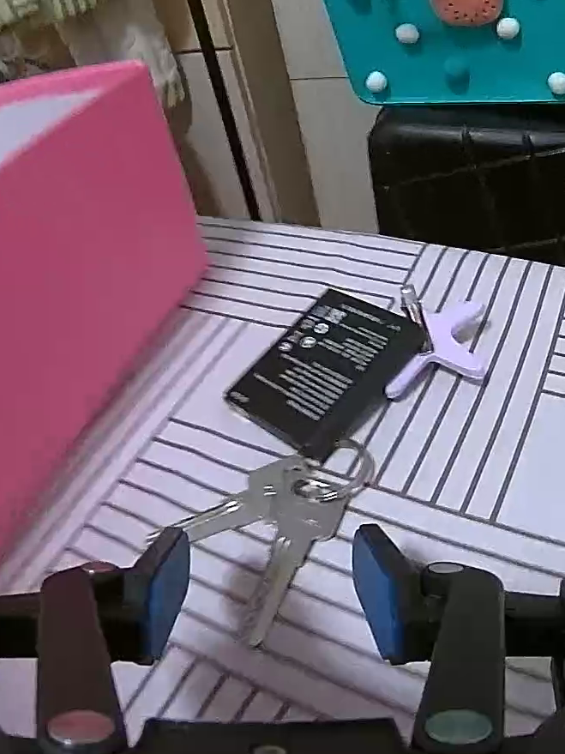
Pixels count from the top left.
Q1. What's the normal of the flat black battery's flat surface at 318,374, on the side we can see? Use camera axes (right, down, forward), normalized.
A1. [-0.35, -0.63, -0.69]

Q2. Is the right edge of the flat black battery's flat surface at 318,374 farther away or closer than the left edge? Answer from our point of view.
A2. Closer.

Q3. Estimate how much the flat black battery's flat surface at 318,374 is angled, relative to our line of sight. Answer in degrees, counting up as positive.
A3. 42

